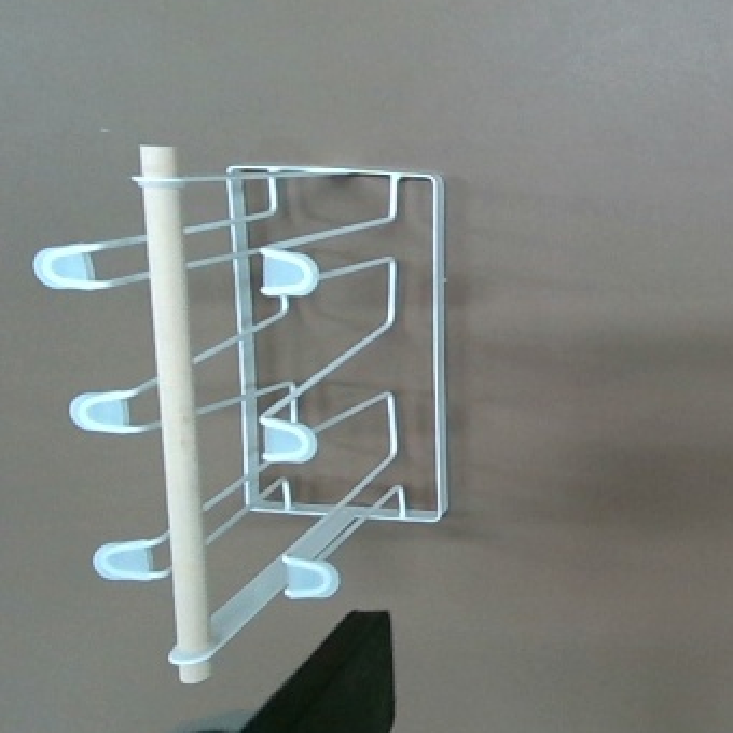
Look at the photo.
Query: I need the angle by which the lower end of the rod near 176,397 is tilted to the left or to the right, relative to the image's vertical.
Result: to the right by 4 degrees
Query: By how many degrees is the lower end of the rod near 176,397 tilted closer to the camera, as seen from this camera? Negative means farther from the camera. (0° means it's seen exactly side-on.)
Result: -20
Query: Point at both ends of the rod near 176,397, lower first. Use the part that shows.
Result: 194,654 and 158,145
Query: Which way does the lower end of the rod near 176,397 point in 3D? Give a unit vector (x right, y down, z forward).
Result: [0.02, 0.95, 0.30]
